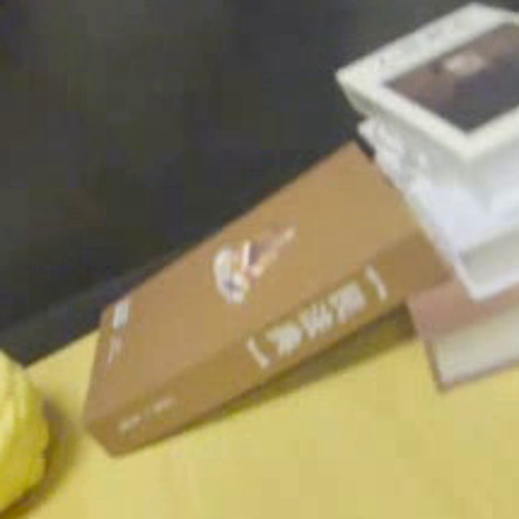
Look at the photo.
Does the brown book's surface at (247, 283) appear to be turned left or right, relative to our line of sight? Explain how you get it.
Normal (right, down, forward): (-0.56, -0.73, -0.40)
Result: left
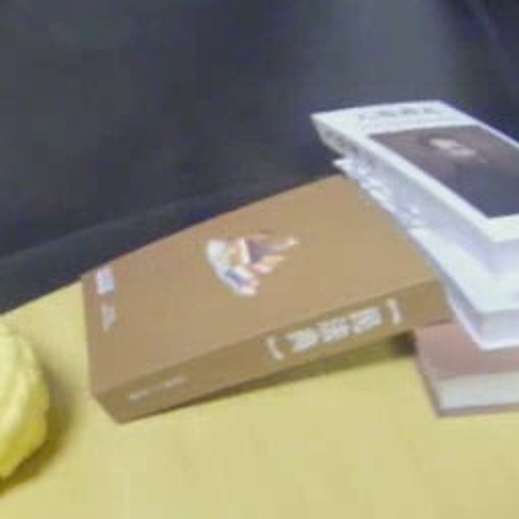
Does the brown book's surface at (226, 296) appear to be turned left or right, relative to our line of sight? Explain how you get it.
Normal (right, down, forward): (-0.36, -0.74, -0.56)
Result: left
